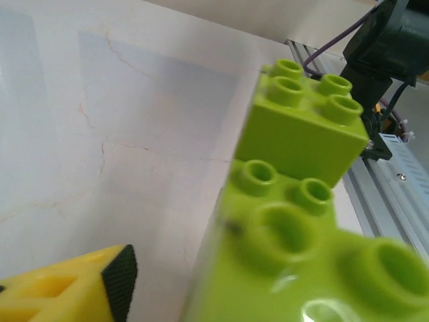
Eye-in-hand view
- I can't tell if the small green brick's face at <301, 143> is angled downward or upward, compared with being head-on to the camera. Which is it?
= Downward.
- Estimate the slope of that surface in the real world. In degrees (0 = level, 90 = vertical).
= 83°.
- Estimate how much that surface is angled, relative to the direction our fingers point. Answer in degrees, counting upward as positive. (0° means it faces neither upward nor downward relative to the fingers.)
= -8
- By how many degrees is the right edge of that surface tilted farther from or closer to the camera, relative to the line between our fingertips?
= Closer to the camera by 7°.
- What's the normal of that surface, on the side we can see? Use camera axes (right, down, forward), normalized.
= (-0.13, 0.55, -0.83)
